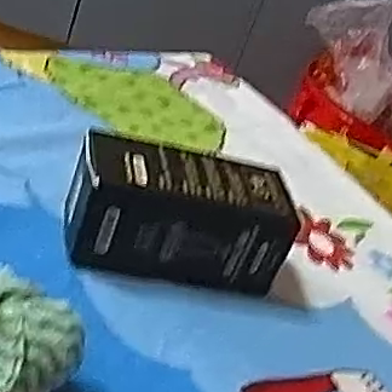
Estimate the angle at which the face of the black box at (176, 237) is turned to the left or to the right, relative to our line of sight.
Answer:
to the right by 11°
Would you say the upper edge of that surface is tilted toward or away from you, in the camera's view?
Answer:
toward me
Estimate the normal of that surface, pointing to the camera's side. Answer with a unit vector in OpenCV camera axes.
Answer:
(0.18, 0.54, -0.82)
